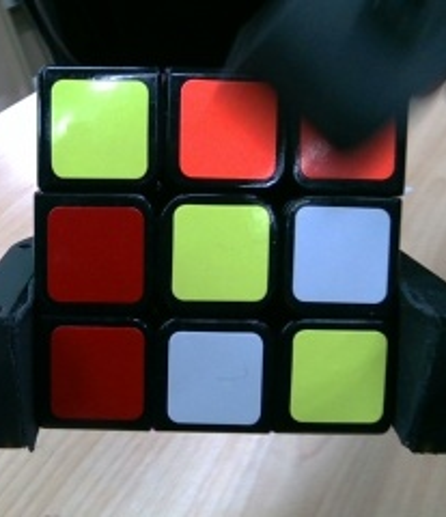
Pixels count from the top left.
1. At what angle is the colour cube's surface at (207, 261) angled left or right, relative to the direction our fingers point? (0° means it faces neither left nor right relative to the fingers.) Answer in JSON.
{"direction": "left", "degrees": 2}
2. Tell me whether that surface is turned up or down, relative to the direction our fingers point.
up
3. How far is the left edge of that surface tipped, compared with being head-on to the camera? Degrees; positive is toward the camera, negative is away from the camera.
5
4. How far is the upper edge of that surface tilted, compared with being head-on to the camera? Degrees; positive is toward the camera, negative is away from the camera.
4
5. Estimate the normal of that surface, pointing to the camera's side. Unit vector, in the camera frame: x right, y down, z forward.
[0.12, 0.07, -0.99]
